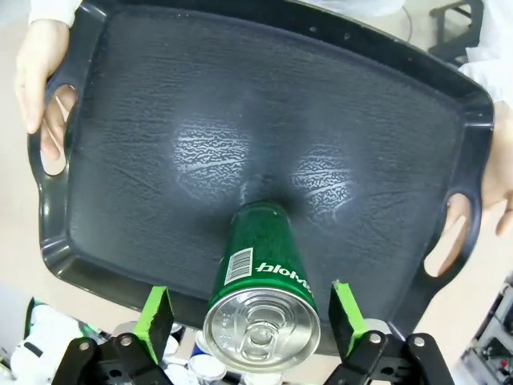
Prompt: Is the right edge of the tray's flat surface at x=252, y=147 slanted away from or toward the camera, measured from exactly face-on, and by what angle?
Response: Toward by 2°.

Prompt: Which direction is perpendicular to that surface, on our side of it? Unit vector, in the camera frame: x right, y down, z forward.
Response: (-0.03, 0.23, -0.97)

